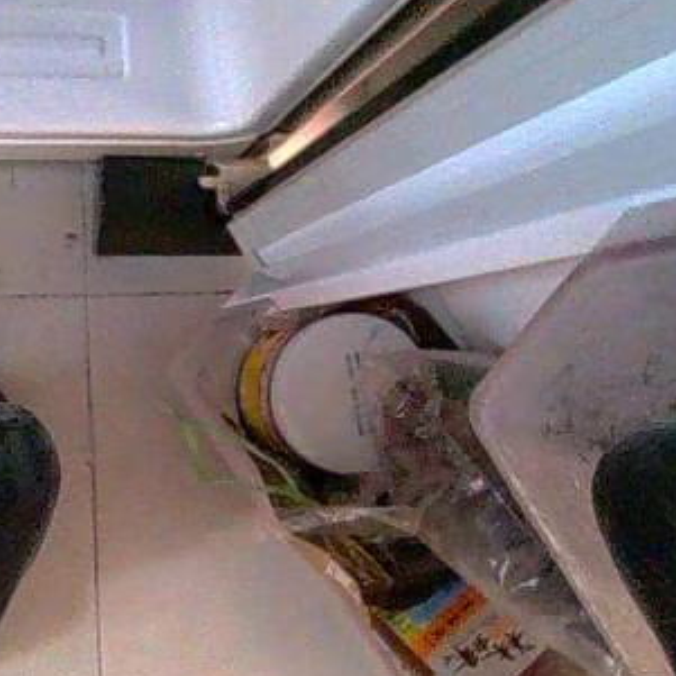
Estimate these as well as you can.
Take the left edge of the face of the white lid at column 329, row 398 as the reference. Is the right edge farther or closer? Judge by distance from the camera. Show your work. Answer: Normal (right, down, forward): (-0.16, -0.03, -0.99)
Result: closer
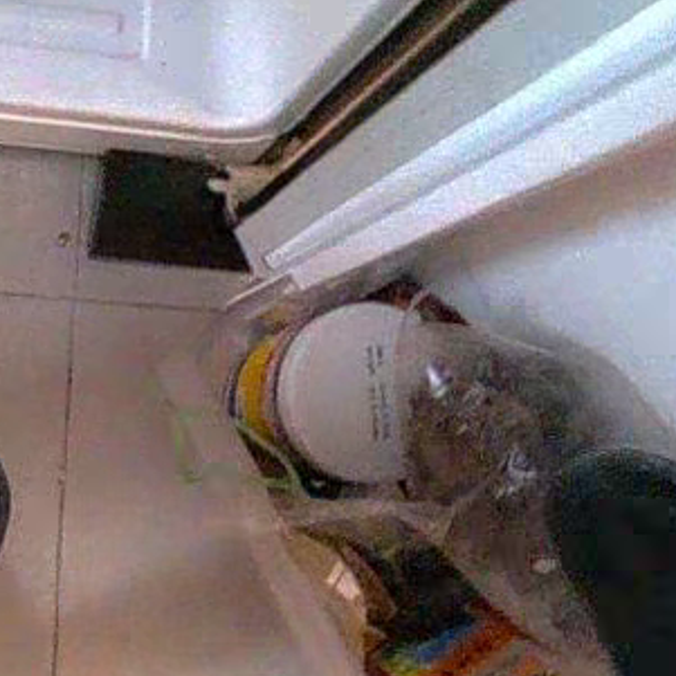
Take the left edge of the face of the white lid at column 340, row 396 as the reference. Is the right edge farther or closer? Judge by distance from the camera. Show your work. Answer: Normal (right, down, forward): (-0.18, -0.19, -0.97)
Result: closer
